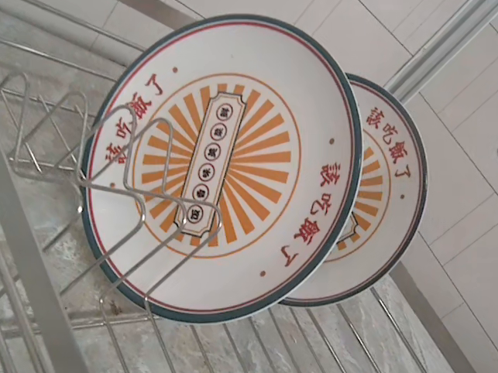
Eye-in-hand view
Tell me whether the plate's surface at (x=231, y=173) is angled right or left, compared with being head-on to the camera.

left

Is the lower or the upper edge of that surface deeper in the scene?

the upper edge

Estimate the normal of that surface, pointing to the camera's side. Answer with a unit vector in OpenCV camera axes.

(-0.35, -0.32, -0.88)

